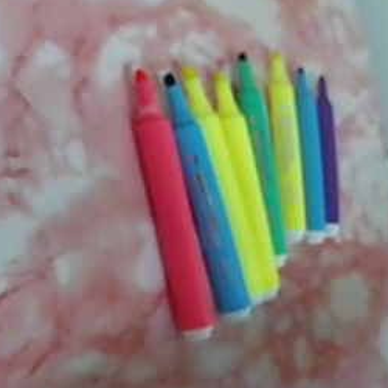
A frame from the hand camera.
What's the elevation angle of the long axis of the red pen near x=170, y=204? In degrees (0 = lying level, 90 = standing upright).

2°

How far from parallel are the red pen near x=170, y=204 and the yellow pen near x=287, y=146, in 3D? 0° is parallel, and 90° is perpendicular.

19°

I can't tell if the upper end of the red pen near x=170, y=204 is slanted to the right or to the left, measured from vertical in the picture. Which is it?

Left

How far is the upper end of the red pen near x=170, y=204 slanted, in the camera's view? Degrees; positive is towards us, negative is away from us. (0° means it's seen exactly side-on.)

5

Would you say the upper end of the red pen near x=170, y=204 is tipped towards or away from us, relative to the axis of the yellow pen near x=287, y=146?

Towards

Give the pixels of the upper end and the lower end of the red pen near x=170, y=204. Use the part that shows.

x=139, y=70 and x=196, y=340

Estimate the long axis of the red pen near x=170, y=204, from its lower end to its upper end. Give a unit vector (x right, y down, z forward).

(-0.19, -0.98, -0.07)

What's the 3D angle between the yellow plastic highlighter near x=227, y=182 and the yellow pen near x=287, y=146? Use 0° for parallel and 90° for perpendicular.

22°

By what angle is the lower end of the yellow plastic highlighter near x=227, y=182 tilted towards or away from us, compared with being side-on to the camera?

Away by 5°

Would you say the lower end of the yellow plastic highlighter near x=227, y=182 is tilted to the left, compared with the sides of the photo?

No

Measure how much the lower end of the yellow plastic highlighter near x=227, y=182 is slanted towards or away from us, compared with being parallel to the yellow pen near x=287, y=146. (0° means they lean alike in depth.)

Away by 19°

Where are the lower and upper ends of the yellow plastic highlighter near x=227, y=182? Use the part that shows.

x=260, y=300 and x=189, y=66

